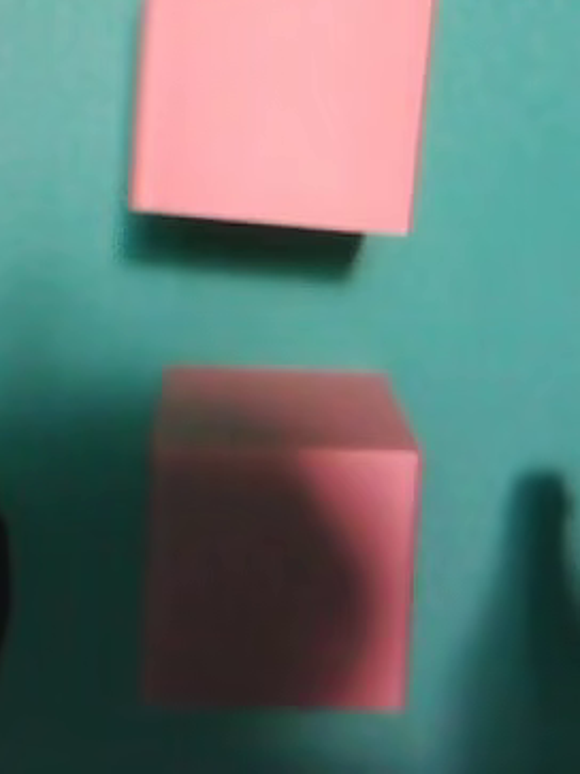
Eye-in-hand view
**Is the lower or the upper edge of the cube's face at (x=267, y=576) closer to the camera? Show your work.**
Normal (right, down, forward): [0.07, 0.29, -0.95]
Result: the upper edge

